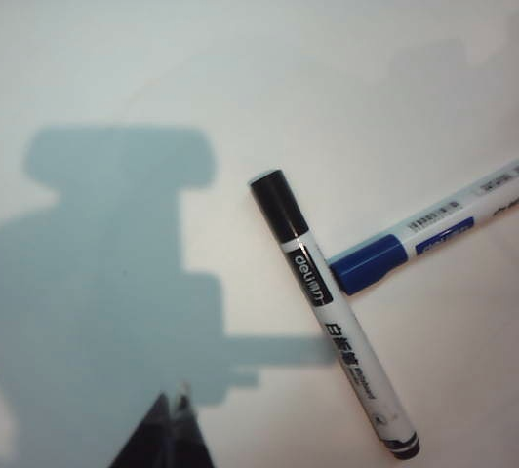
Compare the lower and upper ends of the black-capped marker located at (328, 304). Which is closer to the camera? Upper
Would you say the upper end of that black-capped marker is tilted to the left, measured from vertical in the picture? Yes
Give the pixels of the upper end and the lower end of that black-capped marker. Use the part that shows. (261, 174) and (408, 459)
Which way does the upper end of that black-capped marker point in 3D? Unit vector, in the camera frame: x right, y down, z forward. [-0.46, -0.88, -0.09]
